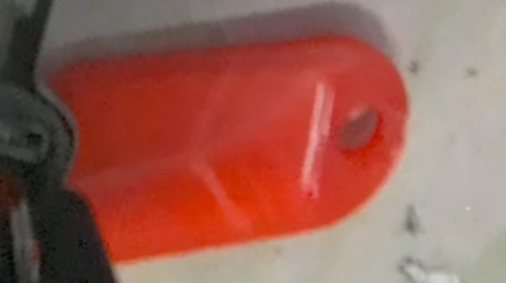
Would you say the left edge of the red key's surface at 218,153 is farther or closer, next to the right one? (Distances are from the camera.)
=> Closer
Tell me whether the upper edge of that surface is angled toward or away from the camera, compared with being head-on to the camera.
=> Toward
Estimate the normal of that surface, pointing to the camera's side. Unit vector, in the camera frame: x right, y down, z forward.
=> [0.48, 0.50, -0.72]
